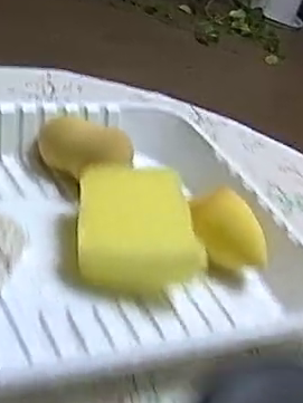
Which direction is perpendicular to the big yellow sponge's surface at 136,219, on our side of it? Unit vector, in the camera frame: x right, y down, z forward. [0.24, -0.70, -0.67]
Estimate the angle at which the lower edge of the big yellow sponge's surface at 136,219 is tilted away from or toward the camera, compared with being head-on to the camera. Toward by 45 degrees
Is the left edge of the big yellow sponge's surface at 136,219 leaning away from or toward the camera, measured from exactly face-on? Toward
